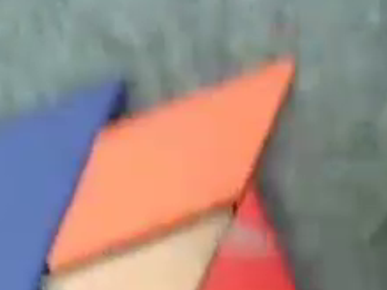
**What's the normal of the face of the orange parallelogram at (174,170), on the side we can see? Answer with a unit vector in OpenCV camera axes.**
[-0.07, -0.18, -0.98]

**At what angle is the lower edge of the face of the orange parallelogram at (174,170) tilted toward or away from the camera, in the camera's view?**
toward by 8 degrees

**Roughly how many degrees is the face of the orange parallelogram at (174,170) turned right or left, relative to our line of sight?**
left by 6 degrees

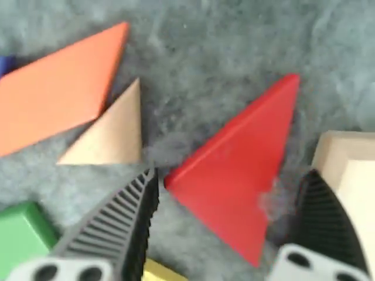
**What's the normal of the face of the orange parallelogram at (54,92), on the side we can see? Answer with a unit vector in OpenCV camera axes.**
[0.06, 0.41, -0.91]

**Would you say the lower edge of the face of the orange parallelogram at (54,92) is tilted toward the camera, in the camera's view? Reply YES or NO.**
NO

